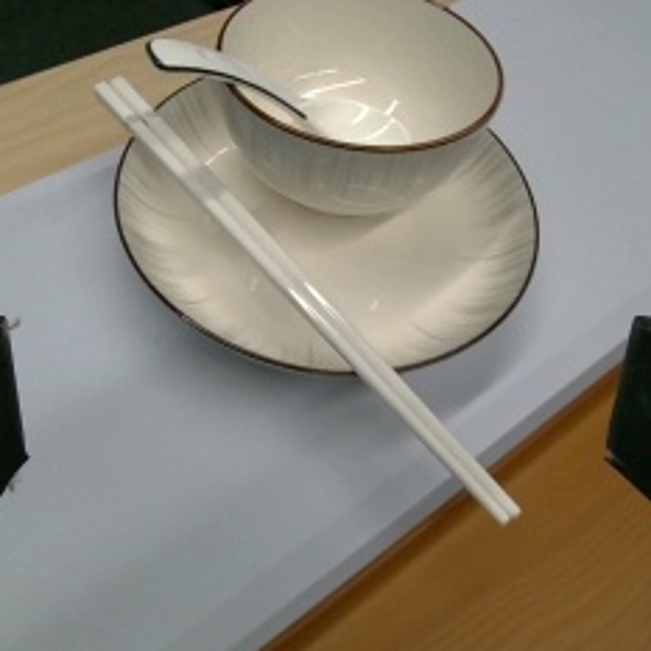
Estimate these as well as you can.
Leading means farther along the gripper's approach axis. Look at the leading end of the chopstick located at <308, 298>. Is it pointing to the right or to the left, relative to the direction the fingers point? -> To the left.
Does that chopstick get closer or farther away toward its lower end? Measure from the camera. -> Closer.
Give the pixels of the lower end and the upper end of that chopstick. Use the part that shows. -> <511, 518> and <103, 77>
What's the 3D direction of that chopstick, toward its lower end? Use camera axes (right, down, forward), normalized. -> x=0.64, y=0.70, z=-0.31
